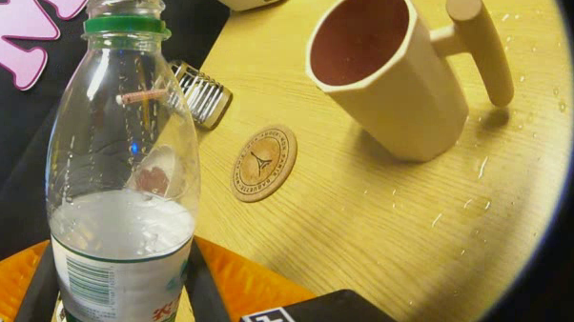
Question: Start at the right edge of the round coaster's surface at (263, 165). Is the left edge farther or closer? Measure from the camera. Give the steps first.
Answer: Normal (right, down, forward): (-0.67, -0.41, -0.62)
Result: farther

